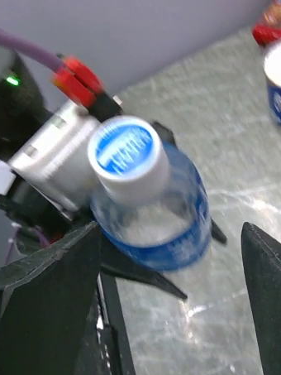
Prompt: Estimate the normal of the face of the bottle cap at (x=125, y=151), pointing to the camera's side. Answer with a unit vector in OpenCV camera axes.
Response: (-0.16, -0.39, -0.91)

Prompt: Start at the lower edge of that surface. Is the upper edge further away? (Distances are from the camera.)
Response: yes

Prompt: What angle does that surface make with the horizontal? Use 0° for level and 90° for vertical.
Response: 16°

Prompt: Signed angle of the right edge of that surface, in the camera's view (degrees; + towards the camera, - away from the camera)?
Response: 13

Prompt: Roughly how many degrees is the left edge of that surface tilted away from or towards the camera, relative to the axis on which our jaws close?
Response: away by 2°

